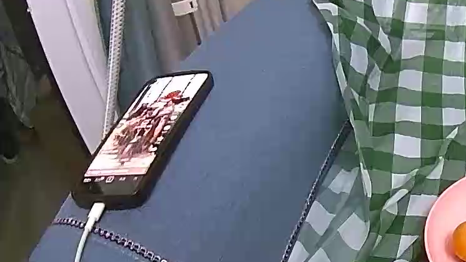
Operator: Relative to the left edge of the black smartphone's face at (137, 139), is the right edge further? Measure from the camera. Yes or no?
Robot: no
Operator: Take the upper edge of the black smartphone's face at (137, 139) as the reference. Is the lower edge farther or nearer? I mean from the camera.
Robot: nearer
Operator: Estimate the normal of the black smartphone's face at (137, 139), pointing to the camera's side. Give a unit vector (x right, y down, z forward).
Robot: (-0.25, -0.79, -0.56)
